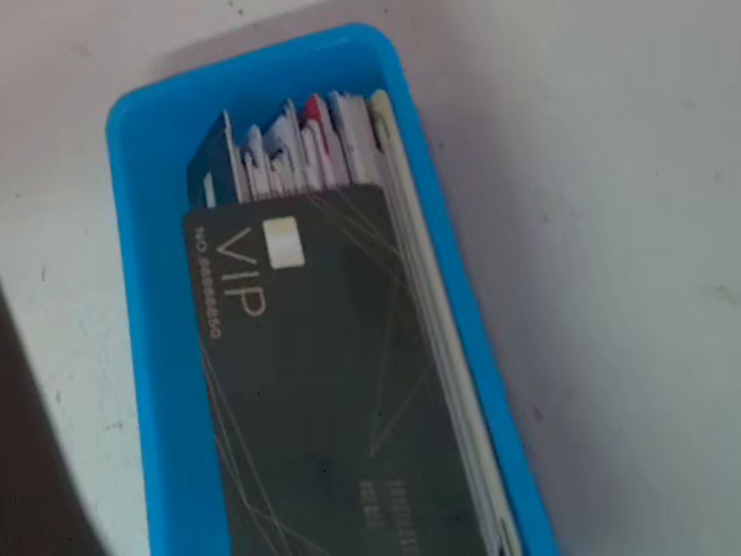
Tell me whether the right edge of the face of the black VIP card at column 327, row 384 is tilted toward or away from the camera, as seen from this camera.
toward the camera
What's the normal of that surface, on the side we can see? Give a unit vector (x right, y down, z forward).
x=-0.23, y=-0.15, z=-0.96
